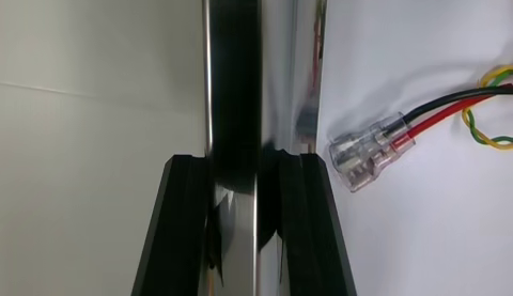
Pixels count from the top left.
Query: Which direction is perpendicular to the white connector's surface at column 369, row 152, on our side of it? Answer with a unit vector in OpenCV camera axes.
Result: (-0.10, 0.65, -0.75)
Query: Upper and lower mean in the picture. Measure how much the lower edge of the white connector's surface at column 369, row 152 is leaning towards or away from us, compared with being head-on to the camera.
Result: away from us by 41 deg
